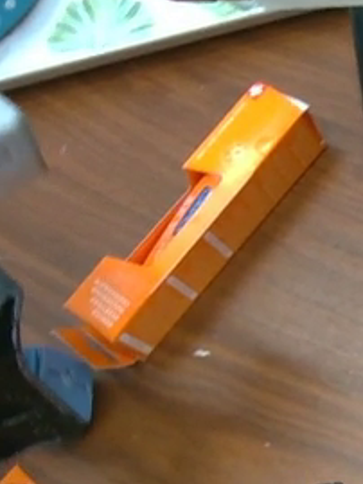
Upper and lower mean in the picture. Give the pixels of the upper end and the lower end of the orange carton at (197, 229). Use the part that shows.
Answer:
(301, 100) and (90, 364)
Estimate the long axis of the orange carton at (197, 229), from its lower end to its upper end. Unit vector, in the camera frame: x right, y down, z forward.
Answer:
x=0.60, y=-0.80, z=0.04
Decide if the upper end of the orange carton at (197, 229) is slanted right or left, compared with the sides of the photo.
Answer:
right
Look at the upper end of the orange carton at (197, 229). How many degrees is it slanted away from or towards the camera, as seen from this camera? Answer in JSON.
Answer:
{"direction": "away", "degrees": 4}
